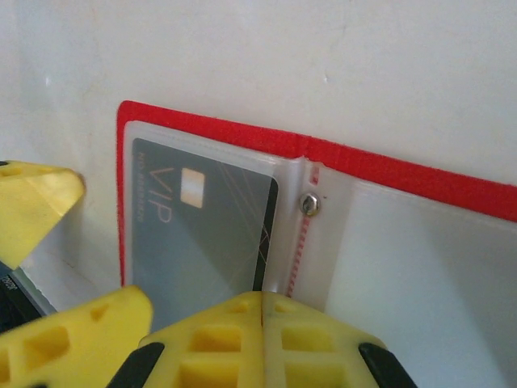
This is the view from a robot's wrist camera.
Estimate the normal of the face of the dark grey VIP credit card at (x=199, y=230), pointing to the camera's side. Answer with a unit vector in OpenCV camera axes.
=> (-0.58, 0.19, -0.79)
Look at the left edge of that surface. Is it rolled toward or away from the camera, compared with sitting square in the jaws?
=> Away
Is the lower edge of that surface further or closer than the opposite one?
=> Further
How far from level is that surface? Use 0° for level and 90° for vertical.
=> 1 degree
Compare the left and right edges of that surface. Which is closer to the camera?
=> Right
